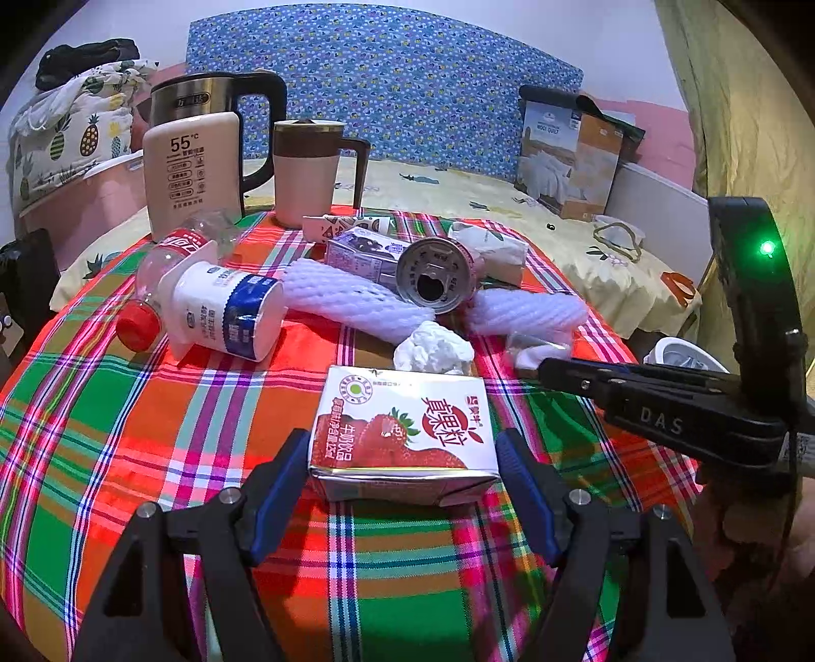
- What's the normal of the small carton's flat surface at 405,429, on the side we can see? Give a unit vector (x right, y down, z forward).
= (0.07, -0.71, -0.70)
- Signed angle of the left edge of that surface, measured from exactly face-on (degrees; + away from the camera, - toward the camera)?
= -4
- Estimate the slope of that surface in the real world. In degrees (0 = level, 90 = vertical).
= 8°
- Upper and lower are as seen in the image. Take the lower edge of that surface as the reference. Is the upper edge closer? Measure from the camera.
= no
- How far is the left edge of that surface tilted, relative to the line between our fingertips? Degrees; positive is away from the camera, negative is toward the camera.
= -3
